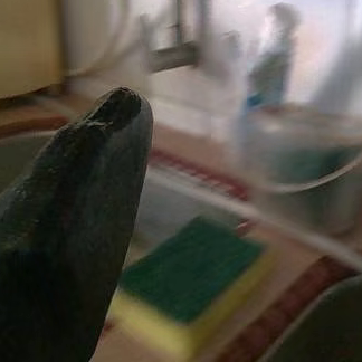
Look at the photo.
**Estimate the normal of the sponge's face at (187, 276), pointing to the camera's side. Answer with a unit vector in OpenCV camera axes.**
(-0.10, -0.87, -0.48)

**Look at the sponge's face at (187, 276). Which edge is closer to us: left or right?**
right

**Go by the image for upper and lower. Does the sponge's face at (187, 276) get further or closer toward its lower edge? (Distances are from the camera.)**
closer

